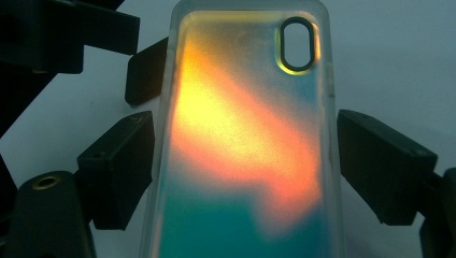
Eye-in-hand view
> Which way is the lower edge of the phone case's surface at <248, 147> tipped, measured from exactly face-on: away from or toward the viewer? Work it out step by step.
Normal (right, down, forward): [-0.02, -0.30, -0.95]
Result: toward
